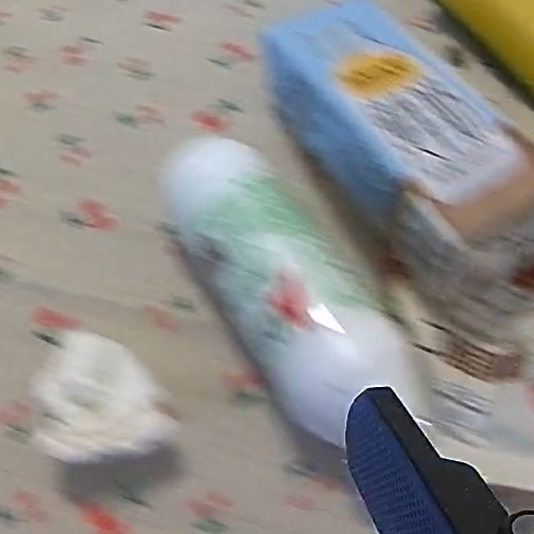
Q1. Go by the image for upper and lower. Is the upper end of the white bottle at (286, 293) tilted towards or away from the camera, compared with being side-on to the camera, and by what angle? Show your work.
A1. Ends: upper (185, 144); lower (383, 444)
Axis, lower to upper (right, down, forward): (-0.50, -0.74, 0.45)
Result: Away from the camera by 26°

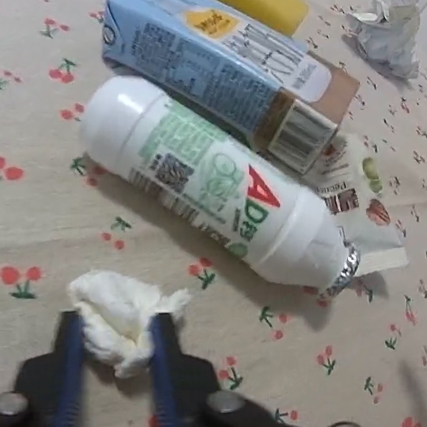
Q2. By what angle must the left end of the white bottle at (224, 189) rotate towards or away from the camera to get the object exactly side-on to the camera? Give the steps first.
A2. Ends: left (90, 98); right (351, 287)
Axis, right to left (right, down, forward): (-0.81, -0.58, -0.05)
Result: Turn it away from the camera by 3°

